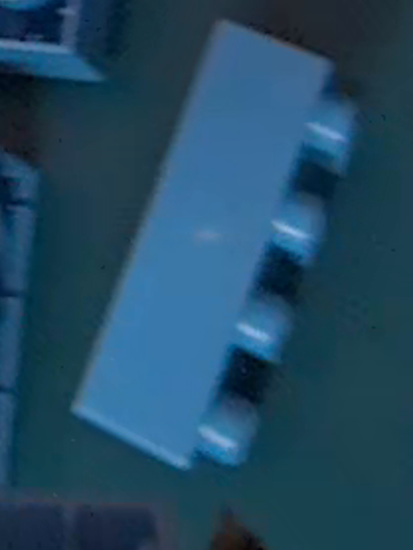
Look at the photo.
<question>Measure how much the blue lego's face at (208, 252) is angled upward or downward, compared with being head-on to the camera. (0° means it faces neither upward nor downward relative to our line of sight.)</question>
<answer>8 degrees upward</answer>
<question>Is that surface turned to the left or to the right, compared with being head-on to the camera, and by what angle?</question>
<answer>8 degrees to the left</answer>
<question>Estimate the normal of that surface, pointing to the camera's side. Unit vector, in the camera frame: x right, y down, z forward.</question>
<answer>x=-0.14, y=-0.12, z=-0.98</answer>
